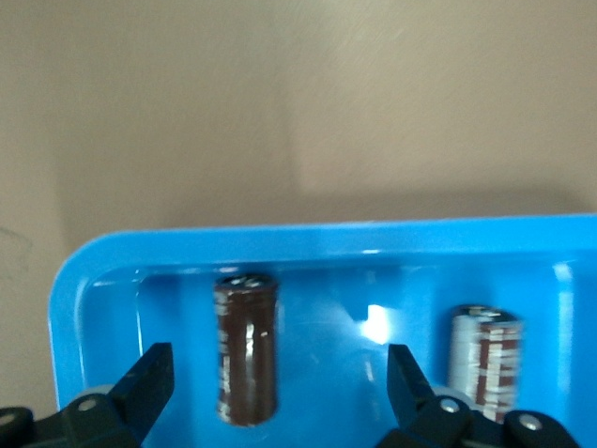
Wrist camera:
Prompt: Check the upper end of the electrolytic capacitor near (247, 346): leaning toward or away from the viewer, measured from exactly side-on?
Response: Toward the viewer

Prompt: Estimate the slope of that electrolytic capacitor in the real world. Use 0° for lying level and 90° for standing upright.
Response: 1°

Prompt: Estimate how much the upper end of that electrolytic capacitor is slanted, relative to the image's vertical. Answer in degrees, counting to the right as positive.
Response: -2

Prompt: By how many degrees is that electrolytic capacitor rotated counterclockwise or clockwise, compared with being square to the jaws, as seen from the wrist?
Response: 0°

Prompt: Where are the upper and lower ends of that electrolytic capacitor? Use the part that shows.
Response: (244, 273) and (250, 426)

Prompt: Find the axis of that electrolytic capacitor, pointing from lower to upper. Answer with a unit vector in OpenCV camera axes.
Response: x=-0.03, y=-1.00, z=-0.07

